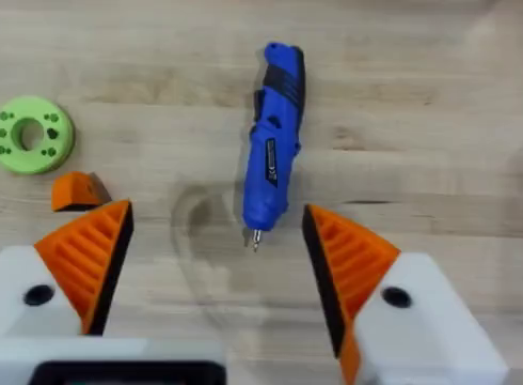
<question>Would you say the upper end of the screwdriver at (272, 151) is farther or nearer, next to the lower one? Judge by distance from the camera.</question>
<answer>Farther</answer>
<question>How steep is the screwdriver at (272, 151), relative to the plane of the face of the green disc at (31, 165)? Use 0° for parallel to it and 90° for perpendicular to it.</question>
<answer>2°</answer>
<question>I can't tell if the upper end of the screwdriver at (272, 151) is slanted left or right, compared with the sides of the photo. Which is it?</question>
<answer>Right</answer>
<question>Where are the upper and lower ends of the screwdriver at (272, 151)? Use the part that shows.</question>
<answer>(292, 44) and (254, 251)</answer>
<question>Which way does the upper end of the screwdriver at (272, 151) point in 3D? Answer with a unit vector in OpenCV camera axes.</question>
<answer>(0.18, -0.98, 0.11)</answer>
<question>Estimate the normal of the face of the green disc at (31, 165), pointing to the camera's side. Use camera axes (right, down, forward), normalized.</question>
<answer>(0.10, -0.06, -0.99)</answer>
